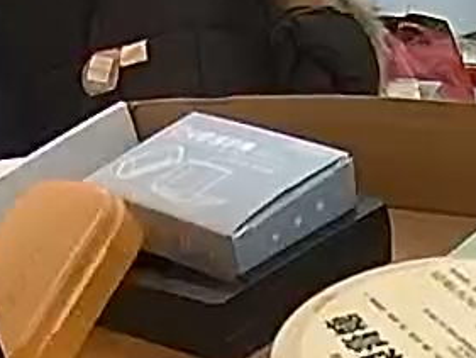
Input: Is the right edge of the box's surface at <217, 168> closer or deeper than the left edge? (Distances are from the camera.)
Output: Closer
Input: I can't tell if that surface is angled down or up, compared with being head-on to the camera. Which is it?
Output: Up
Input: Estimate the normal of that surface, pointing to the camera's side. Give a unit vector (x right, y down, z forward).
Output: (-0.20, -0.84, -0.50)
